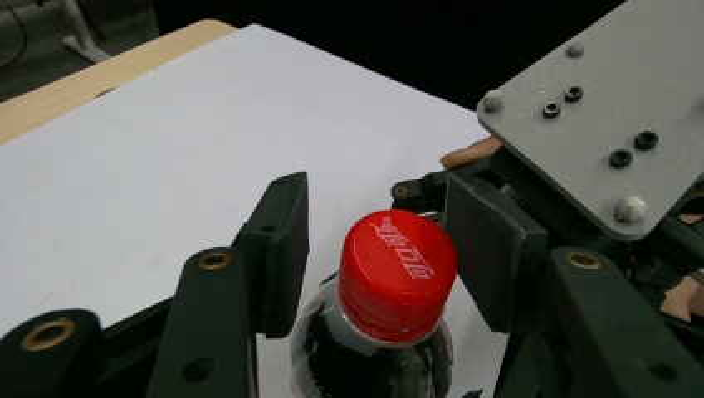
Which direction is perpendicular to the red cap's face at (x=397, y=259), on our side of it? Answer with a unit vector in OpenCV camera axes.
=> x=0.08, y=-0.74, z=-0.67
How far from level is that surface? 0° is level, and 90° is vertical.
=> 9°
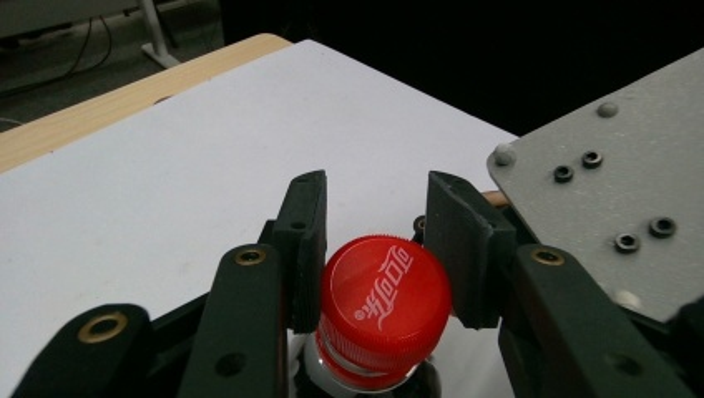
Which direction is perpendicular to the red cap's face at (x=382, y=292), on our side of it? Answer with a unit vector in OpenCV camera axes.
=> x=0.03, y=-0.62, z=-0.79
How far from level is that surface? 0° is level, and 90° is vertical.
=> 5°
